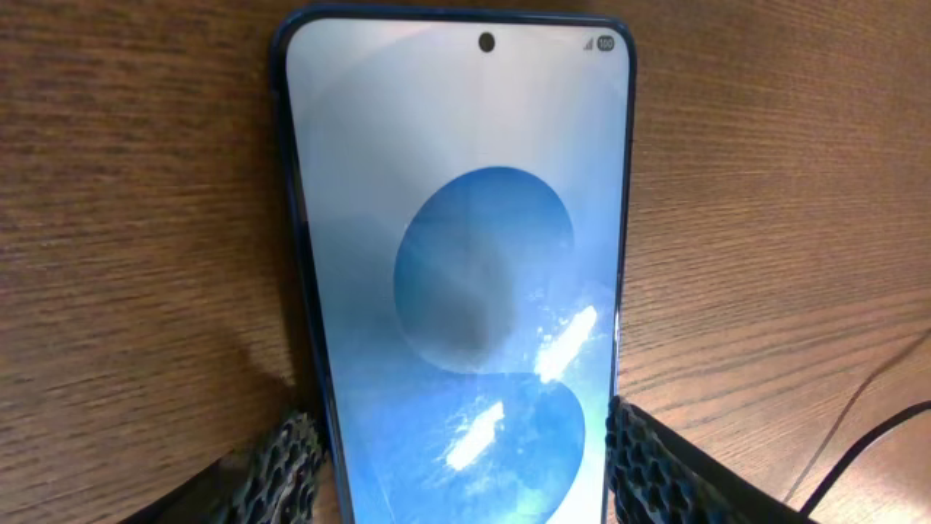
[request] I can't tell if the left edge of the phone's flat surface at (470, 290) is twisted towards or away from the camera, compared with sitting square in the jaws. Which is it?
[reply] towards the camera
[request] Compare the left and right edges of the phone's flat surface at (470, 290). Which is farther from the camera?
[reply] the right edge
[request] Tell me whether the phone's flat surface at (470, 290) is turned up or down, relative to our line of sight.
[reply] down
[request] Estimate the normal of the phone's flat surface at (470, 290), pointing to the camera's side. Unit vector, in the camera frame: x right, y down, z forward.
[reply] [0.43, 0.24, -0.87]
